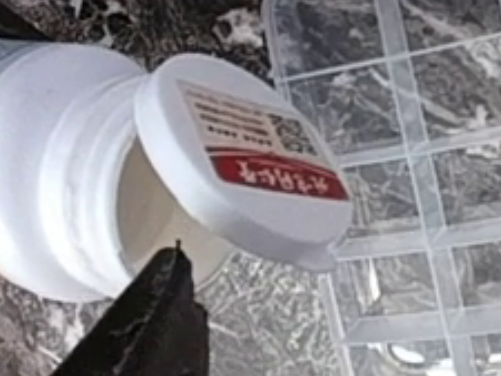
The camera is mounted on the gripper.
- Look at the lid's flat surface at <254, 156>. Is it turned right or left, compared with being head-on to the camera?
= Right.
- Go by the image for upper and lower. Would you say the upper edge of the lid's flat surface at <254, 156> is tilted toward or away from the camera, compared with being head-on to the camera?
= Away.
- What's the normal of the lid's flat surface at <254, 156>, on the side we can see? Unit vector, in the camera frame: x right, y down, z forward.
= x=0.61, y=-0.54, z=-0.58
